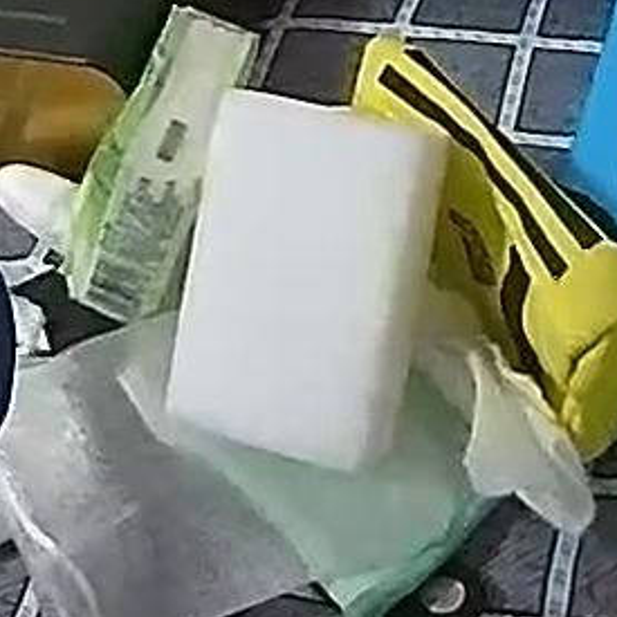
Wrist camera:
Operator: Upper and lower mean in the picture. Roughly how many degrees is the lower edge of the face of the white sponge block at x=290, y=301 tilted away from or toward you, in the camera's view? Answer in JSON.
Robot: {"direction": "away", "degrees": 2}
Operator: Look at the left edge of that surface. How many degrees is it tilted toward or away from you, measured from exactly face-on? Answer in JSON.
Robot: {"direction": "away", "degrees": 22}
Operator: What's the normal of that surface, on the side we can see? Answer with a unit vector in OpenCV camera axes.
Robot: x=-0.36, y=0.04, z=-0.93
